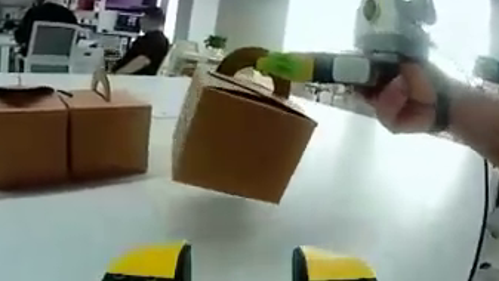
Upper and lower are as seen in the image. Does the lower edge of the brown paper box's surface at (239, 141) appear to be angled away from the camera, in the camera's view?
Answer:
yes
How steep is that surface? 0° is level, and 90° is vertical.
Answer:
89°
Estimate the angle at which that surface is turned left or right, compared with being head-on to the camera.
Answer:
right by 10°
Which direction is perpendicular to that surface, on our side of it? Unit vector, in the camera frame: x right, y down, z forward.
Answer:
[0.20, 0.33, -0.92]
